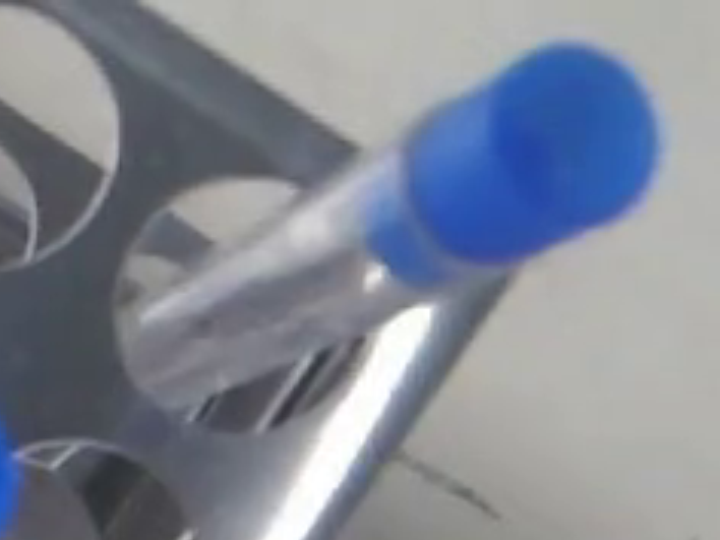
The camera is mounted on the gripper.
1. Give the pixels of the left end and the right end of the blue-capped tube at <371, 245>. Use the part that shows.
<132, 377> and <647, 93>
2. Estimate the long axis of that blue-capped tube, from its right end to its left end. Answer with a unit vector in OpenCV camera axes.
[-0.57, 0.30, 0.76]
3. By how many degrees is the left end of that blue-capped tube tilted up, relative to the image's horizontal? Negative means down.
-29
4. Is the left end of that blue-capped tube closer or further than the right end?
further
